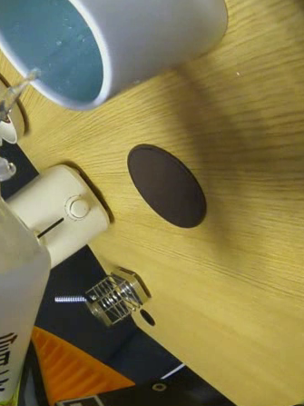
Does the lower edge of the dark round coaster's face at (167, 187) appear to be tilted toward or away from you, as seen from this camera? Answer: Away from me.
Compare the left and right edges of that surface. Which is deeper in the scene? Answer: The left edge.
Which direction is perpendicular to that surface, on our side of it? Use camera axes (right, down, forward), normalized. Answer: x=-0.66, y=0.57, z=-0.49
